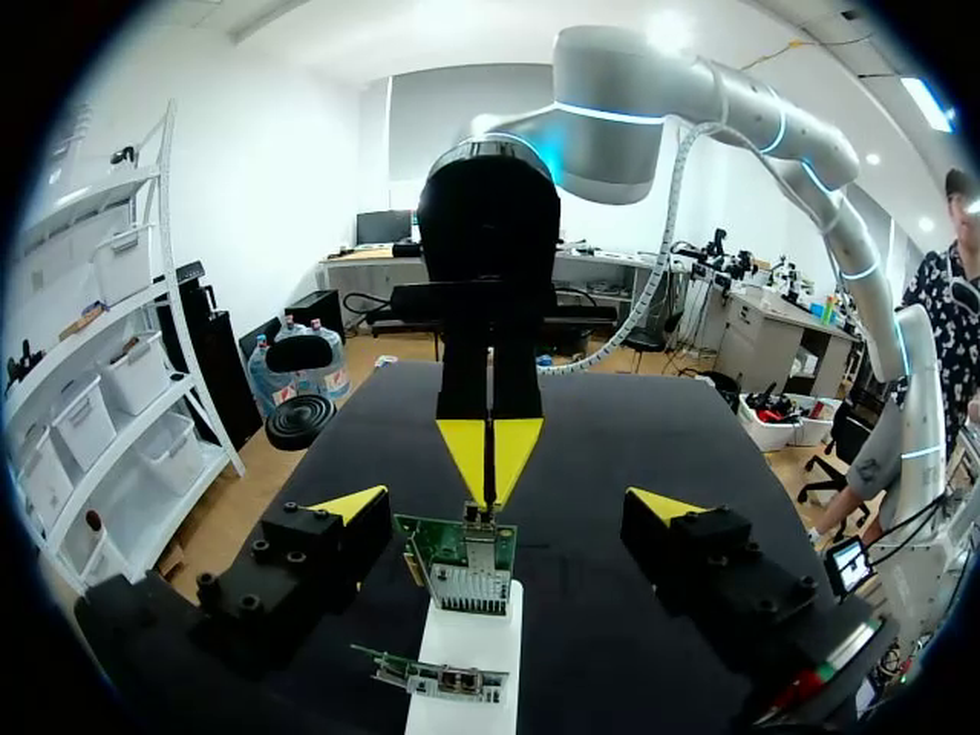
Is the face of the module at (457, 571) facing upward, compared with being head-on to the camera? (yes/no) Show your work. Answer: Normal (right, down, forward): (-0.08, 0.38, -0.92)
Result: no
